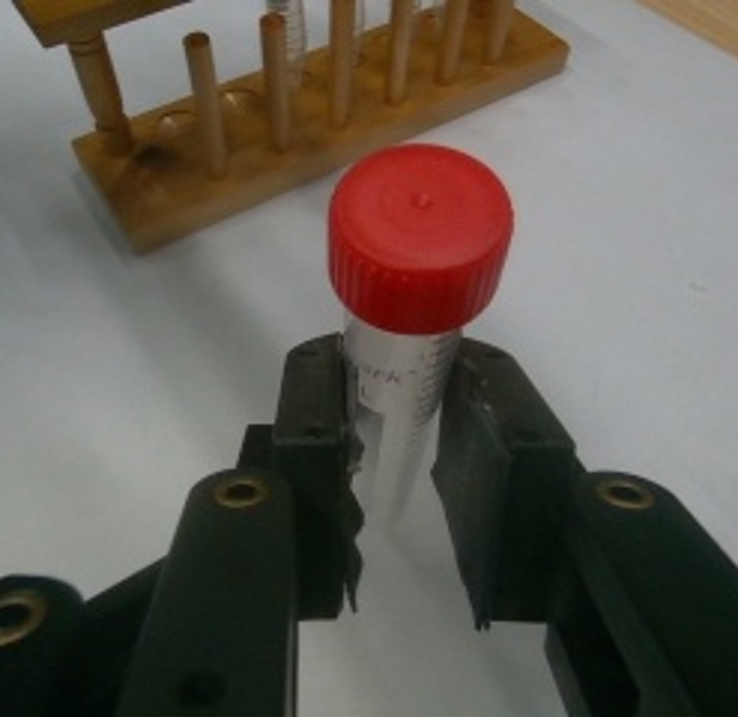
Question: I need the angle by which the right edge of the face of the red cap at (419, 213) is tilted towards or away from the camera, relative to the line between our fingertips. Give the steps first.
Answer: Normal (right, down, forward): x=0.10, y=-0.45, z=-0.89
Line between the fingertips: x=1.00, y=0.01, z=0.06
Result: away by 2 degrees

